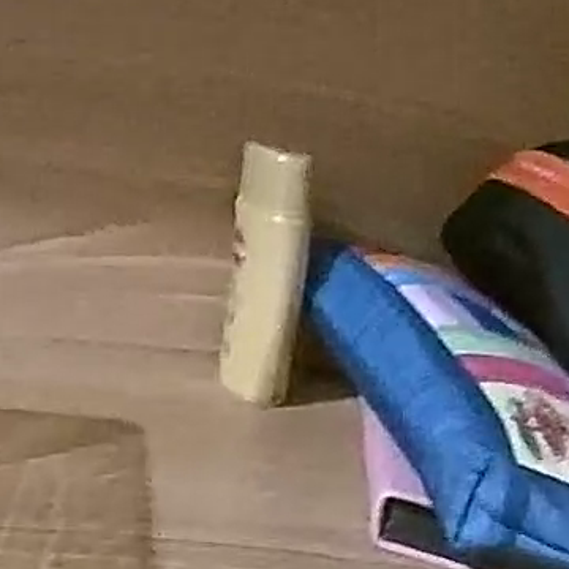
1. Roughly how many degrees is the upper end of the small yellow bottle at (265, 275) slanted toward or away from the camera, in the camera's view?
16° toward the camera
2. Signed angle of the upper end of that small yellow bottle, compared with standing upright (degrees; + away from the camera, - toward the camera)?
-2
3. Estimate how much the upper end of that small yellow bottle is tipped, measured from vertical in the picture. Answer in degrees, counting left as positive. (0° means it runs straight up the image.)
-7
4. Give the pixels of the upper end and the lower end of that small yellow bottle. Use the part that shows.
(279, 146) and (247, 404)
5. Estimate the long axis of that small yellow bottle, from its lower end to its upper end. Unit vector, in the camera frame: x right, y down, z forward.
x=0.18, y=-0.95, z=-0.27
